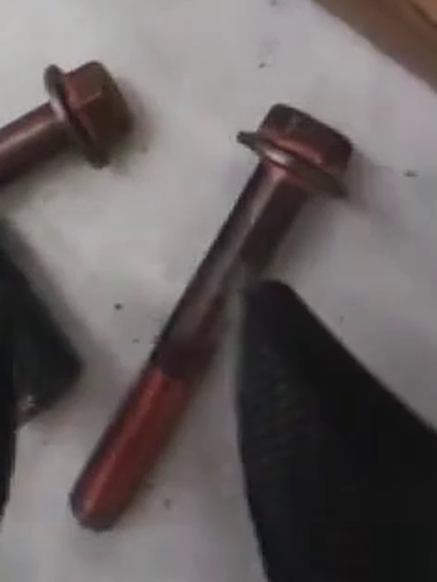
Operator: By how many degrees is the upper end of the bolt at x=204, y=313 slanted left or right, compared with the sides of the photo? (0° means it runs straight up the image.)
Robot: Right by 29°.
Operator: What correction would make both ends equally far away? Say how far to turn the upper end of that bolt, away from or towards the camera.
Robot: Turn it away from the camera by 8°.
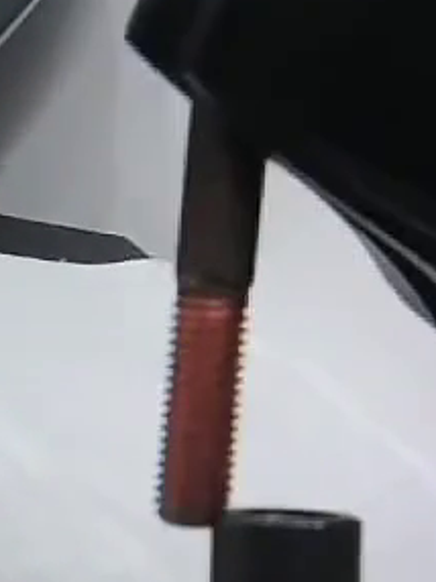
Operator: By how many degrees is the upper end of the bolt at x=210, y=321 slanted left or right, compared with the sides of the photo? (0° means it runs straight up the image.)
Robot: Right by 6°.
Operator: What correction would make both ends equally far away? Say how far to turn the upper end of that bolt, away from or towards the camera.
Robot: Turn it away from the camera by 2°.
